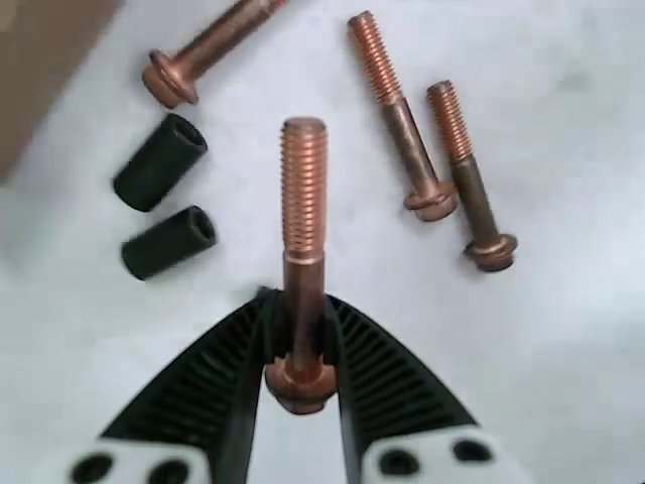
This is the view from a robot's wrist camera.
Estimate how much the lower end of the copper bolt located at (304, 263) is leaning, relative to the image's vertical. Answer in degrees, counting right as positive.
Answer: -1
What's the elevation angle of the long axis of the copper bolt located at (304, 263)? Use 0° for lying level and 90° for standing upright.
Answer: 1°
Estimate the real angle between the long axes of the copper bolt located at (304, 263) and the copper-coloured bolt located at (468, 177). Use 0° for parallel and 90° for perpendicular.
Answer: 24°
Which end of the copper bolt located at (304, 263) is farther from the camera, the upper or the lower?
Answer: The lower end
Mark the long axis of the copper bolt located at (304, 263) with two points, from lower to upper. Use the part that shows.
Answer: (301, 413) and (306, 118)
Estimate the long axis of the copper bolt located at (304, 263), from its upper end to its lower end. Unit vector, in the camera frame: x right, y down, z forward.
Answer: x=-0.03, y=0.92, z=0.38
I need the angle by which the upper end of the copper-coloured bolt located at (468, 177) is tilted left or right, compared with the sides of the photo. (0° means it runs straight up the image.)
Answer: Left by 17°
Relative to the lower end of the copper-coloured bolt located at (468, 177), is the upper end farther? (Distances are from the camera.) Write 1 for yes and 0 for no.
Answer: 0
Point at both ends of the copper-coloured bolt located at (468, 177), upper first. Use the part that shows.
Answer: (438, 82) and (497, 271)
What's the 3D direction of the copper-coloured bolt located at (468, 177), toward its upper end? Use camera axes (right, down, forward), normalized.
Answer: x=-0.38, y=-0.88, z=-0.29
